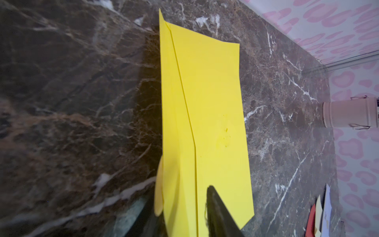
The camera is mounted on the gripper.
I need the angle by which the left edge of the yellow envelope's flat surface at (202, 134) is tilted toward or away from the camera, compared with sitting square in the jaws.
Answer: 37° toward the camera
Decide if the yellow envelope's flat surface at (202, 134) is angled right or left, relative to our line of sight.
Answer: right
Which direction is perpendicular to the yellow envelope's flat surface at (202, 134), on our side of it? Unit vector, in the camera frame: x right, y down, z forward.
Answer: (0.62, -0.07, -0.78)
